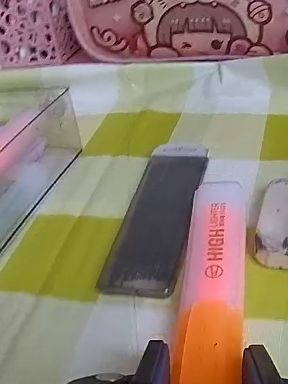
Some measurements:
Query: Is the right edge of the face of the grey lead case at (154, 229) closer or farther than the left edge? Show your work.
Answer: Normal (right, down, forward): [-0.19, -0.78, -0.59]
Result: closer
